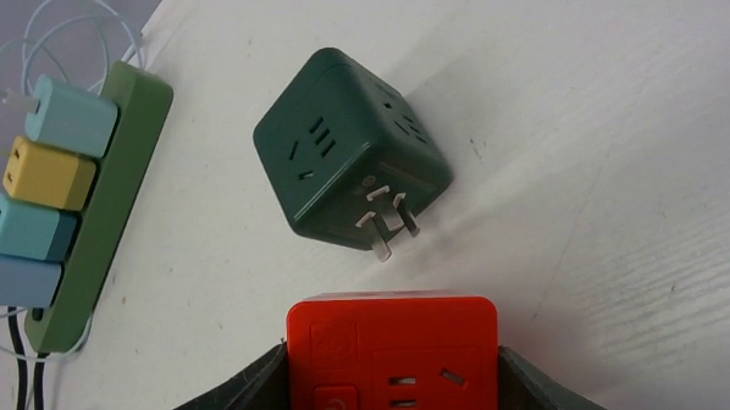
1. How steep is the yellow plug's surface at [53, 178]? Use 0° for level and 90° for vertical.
89°.
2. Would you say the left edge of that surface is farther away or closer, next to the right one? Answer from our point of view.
Closer.
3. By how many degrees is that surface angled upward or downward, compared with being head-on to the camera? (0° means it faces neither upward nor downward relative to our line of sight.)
23° down.
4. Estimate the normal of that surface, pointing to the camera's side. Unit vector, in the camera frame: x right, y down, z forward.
(0.61, 0.42, -0.67)
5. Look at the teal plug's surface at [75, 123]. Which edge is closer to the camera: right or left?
Left.
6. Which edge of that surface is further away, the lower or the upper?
Lower.
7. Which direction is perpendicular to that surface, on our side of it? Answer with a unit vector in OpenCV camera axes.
(0.63, 0.42, -0.65)
